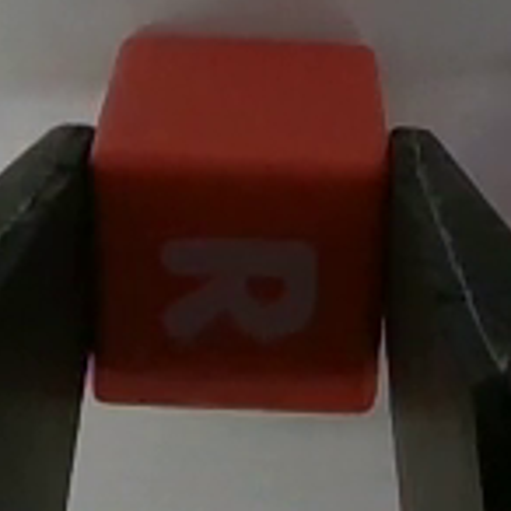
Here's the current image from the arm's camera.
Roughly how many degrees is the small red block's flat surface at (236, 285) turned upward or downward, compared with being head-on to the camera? down by 31 degrees
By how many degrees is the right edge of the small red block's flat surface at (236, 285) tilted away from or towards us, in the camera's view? away by 1 degree
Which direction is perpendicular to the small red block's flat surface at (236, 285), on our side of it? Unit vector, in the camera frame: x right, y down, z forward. [0.02, 0.49, -0.87]
